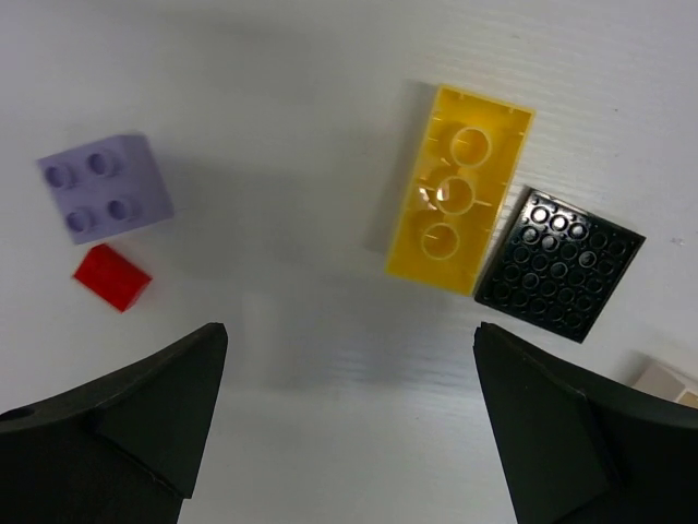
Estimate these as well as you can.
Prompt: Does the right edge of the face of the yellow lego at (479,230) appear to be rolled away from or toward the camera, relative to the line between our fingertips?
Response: toward

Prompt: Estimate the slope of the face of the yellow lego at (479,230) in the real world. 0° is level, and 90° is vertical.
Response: 7 degrees

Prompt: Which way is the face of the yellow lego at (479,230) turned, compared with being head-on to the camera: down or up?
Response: down

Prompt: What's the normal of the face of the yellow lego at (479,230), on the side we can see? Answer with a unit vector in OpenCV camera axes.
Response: x=-0.15, y=0.22, z=-0.96

